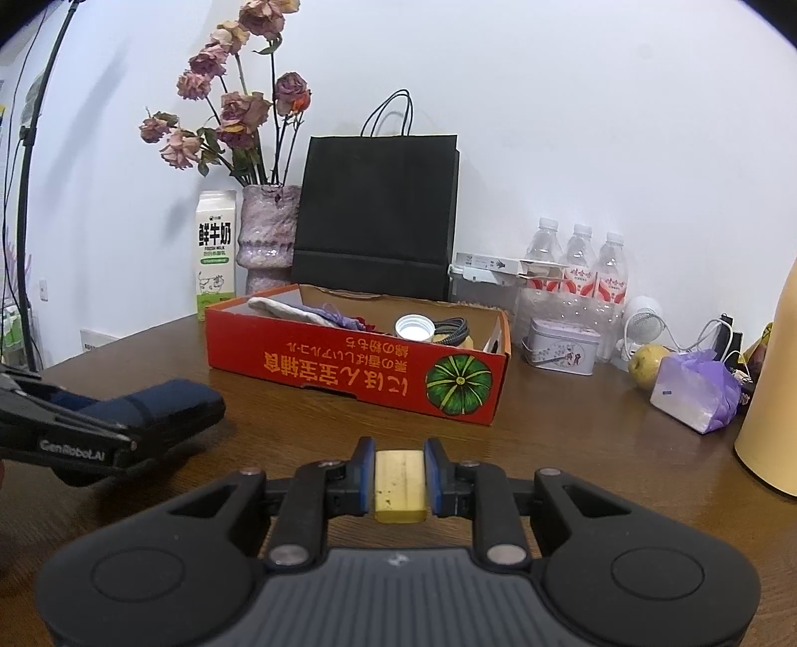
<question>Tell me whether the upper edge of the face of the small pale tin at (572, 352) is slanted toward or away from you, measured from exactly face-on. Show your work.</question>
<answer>Normal (right, down, forward): [-0.16, 0.15, -0.98]
Result: toward</answer>
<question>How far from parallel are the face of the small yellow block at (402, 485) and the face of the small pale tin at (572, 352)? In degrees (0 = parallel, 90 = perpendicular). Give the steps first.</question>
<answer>Normal (right, down, forward): [0.00, -0.80, -0.59]
Other normal: [-0.16, 0.15, -0.98]
Result: 63 degrees</answer>
